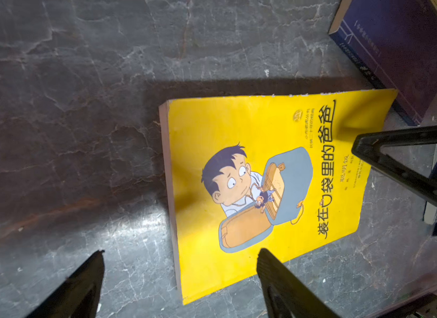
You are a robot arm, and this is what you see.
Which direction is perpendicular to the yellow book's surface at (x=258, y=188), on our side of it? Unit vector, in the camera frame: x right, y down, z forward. [0.50, 0.21, -0.84]
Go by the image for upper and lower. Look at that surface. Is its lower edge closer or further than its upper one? further
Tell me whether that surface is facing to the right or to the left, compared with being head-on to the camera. to the right
